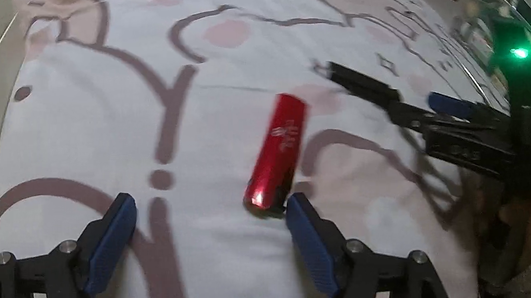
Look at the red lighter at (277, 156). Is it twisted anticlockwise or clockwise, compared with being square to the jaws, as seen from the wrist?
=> Clockwise
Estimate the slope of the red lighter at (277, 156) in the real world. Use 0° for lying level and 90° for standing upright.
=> 4°
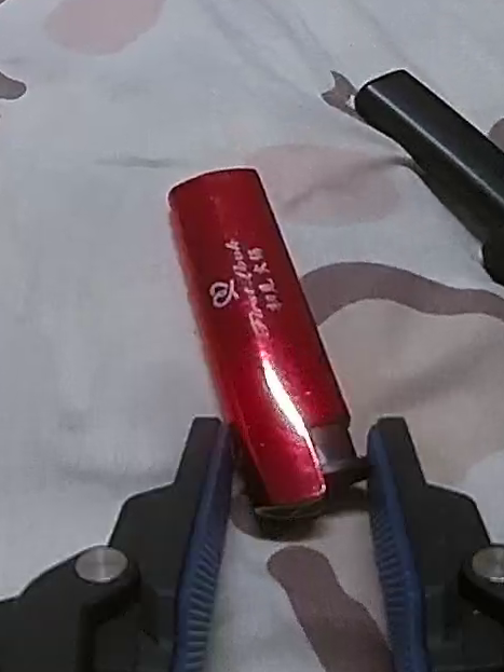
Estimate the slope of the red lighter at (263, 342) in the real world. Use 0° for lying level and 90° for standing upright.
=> 0°
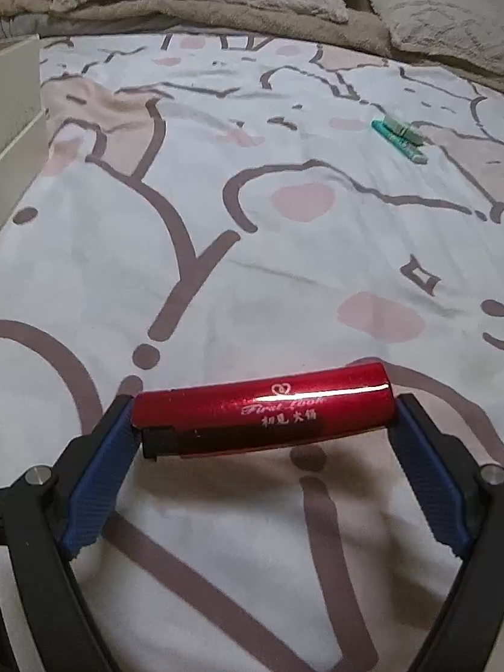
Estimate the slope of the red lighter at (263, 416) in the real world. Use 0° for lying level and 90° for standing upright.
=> 8°
